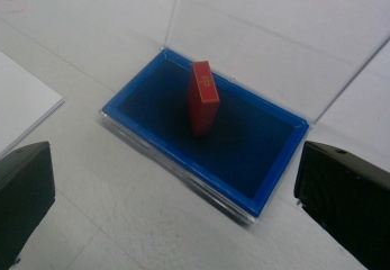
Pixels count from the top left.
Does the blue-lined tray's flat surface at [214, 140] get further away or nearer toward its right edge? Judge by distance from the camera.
Further away.
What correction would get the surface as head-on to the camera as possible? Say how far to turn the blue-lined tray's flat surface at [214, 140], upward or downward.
Turn it 28 degrees down.
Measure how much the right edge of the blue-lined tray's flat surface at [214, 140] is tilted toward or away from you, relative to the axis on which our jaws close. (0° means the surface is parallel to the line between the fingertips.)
3 degrees toward.
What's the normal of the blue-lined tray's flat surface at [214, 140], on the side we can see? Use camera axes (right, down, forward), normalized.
[0.11, -0.48, -0.87]
